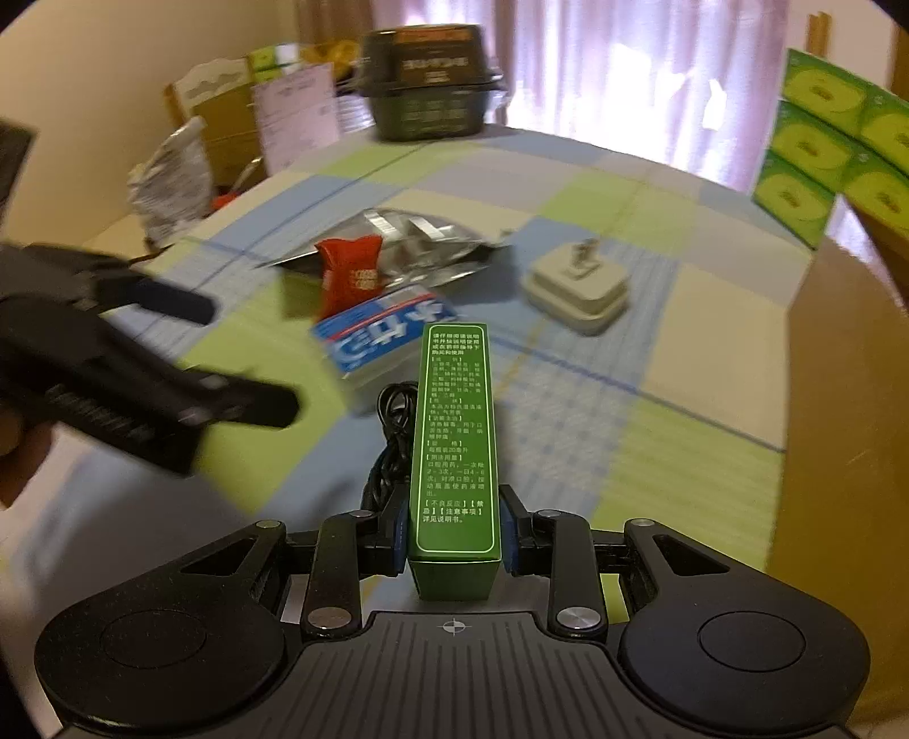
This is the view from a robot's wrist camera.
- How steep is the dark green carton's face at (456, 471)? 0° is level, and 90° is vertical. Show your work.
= Normal (right, down, forward): x=0.03, y=-0.68, z=-0.74
Up: x=-0.02, y=-0.67, z=-0.74
Result: 3°
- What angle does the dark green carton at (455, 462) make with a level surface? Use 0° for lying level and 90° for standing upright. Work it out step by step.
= Ends: upper (456, 323); lower (452, 600)
Axis, lower to upper (right, down, forward): x=0.01, y=-0.74, z=0.68
Up: x=-0.02, y=-0.67, z=-0.74
Result: 1°
